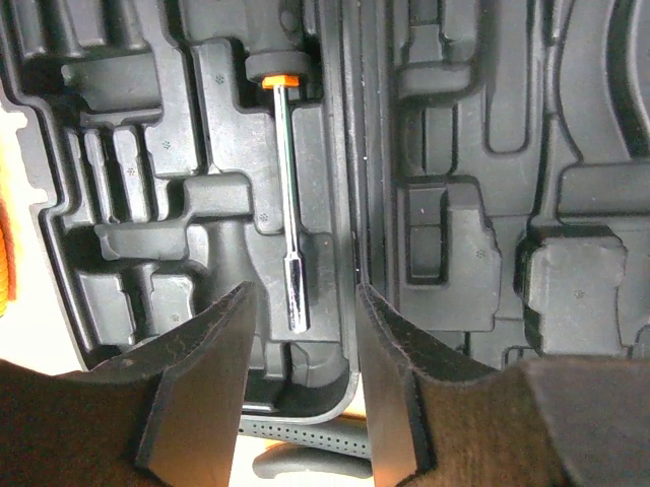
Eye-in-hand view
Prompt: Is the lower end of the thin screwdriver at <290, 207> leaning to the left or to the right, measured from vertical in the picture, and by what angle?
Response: Right by 4°

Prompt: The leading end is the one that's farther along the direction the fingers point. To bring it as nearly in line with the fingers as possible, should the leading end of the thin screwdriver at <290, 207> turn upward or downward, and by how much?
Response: Turn it down by 53°

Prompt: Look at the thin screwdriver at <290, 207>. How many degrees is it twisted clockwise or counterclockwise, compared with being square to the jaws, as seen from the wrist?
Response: CCW by 4°

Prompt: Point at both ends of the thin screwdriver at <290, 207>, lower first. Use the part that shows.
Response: <299, 332> and <280, 75>

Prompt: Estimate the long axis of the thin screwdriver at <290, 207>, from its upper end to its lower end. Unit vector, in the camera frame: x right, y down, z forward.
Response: x=0.05, y=0.97, z=0.22

